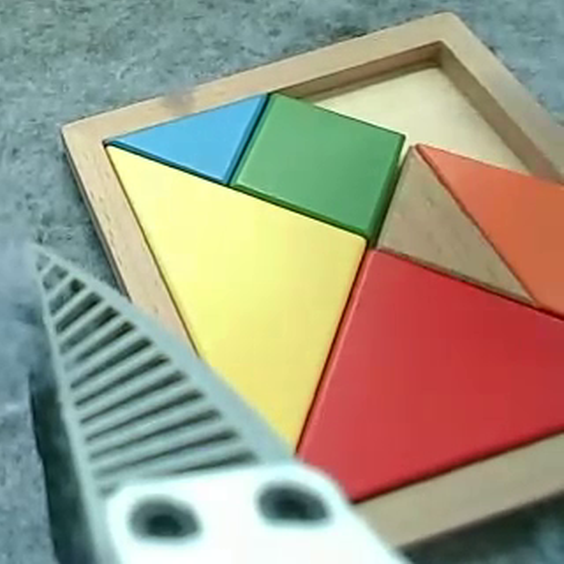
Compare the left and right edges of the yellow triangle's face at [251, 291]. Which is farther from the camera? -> Right.
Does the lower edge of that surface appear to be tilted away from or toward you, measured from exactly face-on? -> Toward.
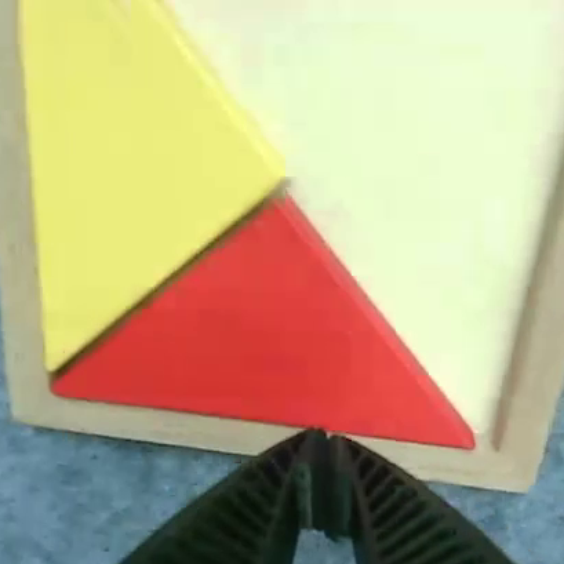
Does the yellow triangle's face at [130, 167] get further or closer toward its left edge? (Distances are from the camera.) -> Further.
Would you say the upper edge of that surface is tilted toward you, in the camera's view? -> Yes.
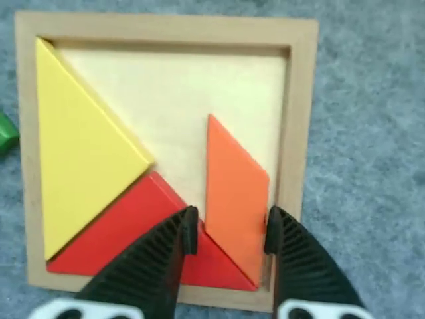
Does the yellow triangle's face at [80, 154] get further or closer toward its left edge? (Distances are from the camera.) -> Further.
